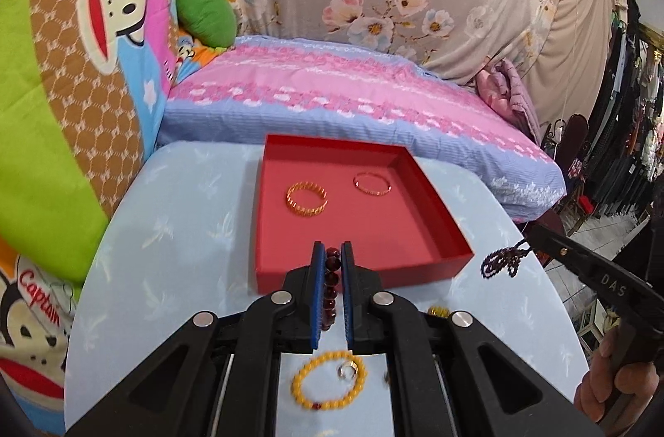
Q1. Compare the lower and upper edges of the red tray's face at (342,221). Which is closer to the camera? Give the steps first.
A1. Normal (right, down, forward): x=0.19, y=-0.67, z=-0.72
Result: the lower edge

